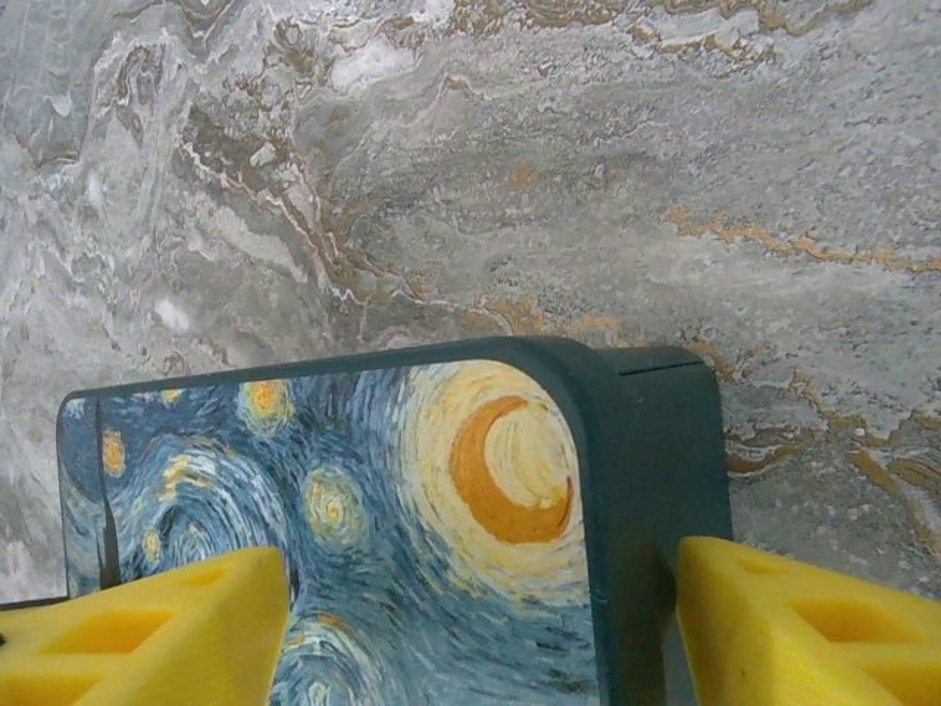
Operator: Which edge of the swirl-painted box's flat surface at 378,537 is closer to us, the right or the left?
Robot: right
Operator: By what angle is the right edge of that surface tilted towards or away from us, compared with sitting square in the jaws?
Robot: towards by 34 deg
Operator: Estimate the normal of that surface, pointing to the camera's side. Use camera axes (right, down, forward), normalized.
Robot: x=-0.56, y=0.03, z=-0.83
